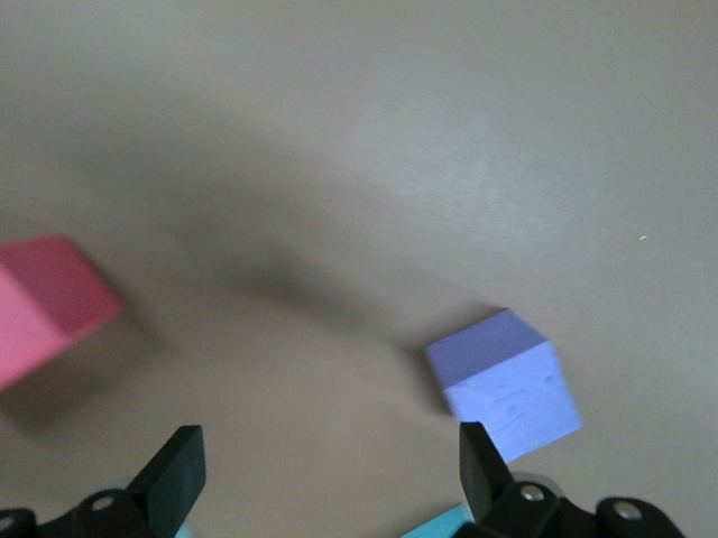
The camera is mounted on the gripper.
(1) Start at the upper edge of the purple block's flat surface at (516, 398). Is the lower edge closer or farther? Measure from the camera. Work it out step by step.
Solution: Normal (right, down, forward): (0.02, 0.20, -0.98)
Result: farther
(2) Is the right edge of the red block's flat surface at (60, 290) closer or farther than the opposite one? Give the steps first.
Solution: Normal (right, down, forward): (0.83, -0.54, -0.14)
Result: farther
